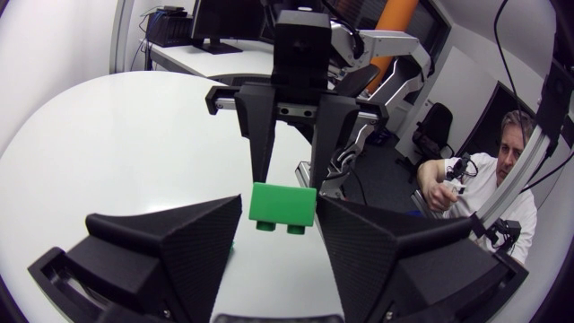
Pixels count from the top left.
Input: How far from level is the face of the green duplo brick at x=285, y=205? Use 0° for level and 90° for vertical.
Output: 42 degrees
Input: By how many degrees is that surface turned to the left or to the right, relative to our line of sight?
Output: 2 degrees to the left
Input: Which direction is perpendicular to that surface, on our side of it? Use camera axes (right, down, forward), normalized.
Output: [-0.03, -0.24, -0.97]
